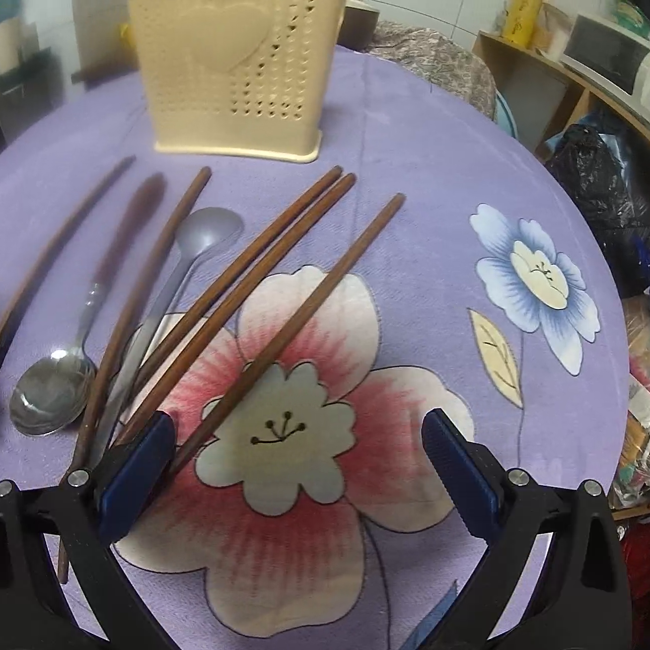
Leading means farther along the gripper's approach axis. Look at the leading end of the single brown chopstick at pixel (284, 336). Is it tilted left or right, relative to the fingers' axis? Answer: right
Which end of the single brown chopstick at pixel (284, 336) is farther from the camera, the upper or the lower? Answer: upper
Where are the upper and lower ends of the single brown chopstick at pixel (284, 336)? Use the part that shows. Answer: (404, 195) and (166, 477)
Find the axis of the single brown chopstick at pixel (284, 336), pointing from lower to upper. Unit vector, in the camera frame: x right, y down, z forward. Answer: [0.54, -0.70, 0.47]
